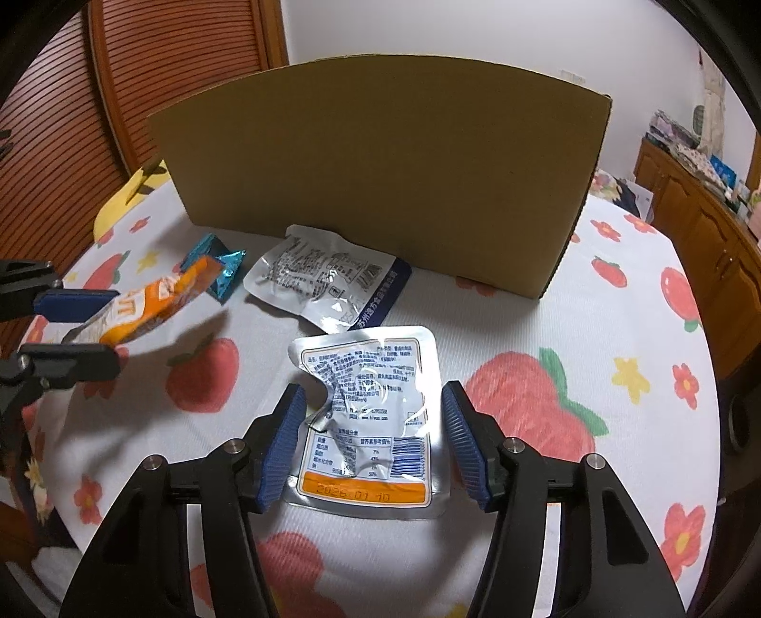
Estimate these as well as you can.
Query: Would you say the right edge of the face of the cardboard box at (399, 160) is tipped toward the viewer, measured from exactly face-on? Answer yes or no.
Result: yes
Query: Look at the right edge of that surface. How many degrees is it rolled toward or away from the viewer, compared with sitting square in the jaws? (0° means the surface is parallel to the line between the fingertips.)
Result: 22° toward
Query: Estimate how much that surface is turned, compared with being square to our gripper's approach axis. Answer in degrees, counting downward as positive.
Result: 41
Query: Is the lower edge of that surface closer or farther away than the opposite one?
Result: farther away
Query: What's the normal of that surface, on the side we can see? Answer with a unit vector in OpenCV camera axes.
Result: [-0.37, 0.75, -0.55]
